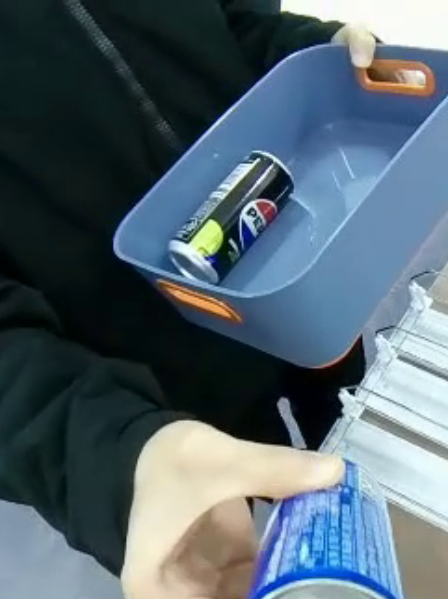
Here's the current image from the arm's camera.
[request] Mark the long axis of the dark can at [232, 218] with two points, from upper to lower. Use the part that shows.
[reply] [279, 161] and [185, 276]
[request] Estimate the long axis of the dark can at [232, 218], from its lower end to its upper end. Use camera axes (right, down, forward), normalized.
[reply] (0.57, -0.77, 0.28)
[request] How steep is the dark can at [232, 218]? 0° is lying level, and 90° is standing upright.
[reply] 0 deg.
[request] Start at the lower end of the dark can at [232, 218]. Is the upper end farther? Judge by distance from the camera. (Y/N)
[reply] Y
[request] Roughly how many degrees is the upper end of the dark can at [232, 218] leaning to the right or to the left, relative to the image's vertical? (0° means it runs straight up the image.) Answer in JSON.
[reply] {"direction": "right", "degrees": 39}
